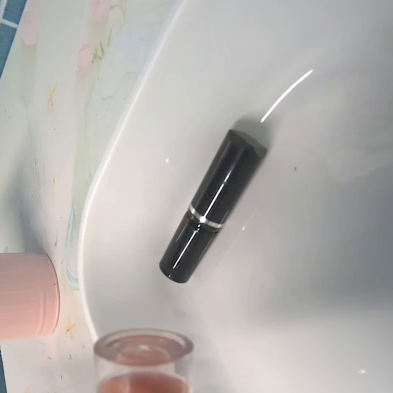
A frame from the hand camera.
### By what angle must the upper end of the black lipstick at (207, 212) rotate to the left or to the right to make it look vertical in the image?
Turn it 31° to the left.

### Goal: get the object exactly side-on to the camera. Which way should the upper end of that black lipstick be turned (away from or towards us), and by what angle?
Turn it 25° away from us.

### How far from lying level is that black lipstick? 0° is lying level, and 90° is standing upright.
2°.

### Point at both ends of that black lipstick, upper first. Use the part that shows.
(251, 137) and (168, 277)

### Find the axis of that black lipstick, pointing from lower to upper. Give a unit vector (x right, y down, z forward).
[0.47, -0.80, -0.38]

